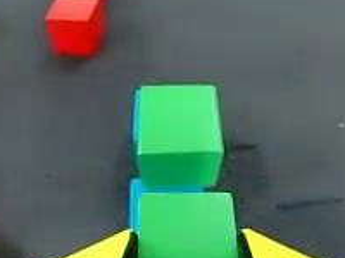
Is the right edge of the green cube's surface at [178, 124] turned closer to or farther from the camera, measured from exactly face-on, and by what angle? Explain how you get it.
Normal (right, down, forward): (0.00, -0.54, -0.84)
Result: farther from the camera by 1 degree
